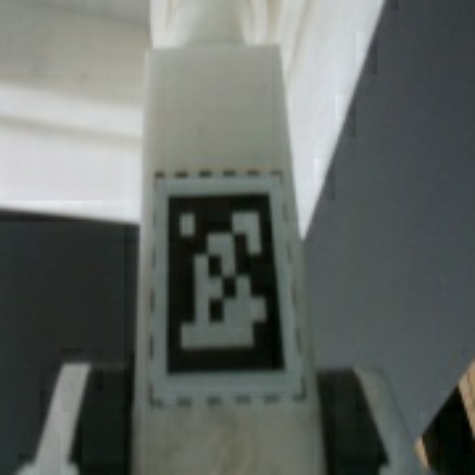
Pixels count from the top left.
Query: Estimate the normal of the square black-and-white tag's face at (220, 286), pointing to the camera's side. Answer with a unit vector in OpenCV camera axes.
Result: (0.13, -0.38, -0.91)
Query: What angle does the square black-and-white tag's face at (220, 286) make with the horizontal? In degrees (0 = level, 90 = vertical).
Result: 74 degrees
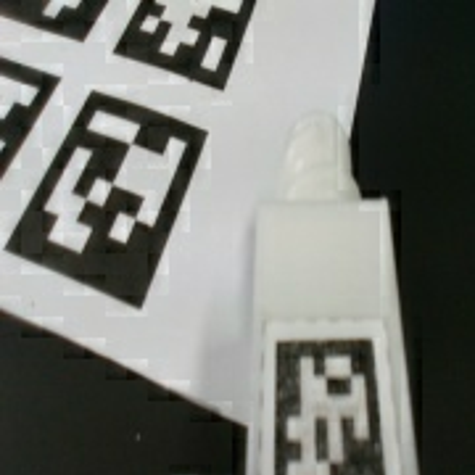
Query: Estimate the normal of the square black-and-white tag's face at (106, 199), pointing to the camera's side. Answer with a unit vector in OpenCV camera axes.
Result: (-0.11, -0.68, -0.73)
